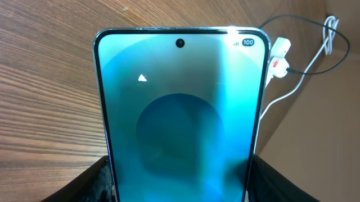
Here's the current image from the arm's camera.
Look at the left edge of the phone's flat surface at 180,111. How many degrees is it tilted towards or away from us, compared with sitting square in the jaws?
1° towards us
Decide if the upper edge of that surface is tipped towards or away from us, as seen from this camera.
towards us
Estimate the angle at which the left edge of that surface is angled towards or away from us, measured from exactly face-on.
1° towards us
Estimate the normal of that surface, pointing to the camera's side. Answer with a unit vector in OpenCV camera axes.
[0.01, 0.34, -0.94]
